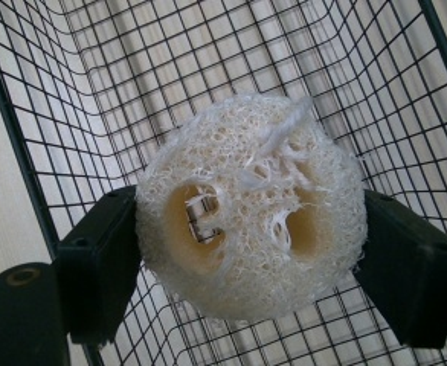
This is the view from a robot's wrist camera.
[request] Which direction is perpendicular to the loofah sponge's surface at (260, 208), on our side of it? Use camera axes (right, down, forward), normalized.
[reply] [-0.03, 0.12, -0.99]
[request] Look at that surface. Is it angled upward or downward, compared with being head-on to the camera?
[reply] Down.
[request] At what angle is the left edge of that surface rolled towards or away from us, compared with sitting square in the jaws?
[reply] 4° away.
